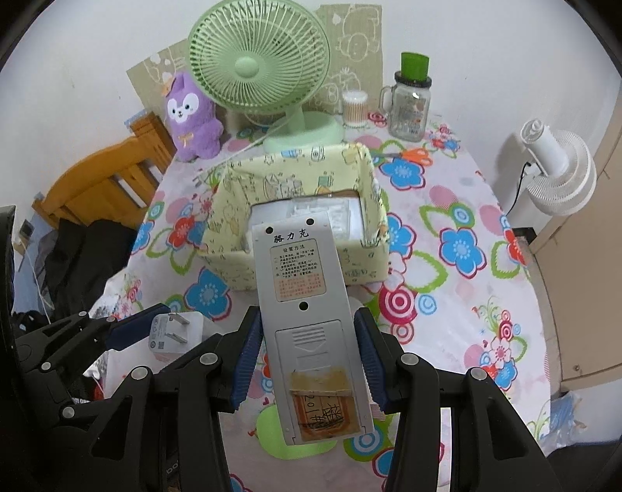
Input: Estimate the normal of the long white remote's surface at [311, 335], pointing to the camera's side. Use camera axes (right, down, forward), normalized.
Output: (-0.08, -0.38, -0.92)
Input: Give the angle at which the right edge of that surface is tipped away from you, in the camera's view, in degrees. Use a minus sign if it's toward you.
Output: -5
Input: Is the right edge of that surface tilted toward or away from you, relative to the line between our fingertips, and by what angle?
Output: 5 deg toward me
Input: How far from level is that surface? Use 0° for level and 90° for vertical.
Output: 9 deg
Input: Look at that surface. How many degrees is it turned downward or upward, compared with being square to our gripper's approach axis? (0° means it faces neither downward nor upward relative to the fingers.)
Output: 36 deg upward
